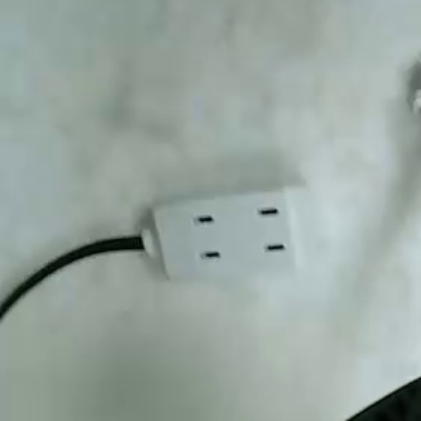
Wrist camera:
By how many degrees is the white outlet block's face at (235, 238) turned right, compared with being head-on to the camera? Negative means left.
-25
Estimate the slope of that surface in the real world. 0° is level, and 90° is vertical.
6 deg
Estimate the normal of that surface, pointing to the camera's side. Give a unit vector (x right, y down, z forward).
[-0.45, 0.11, -0.89]
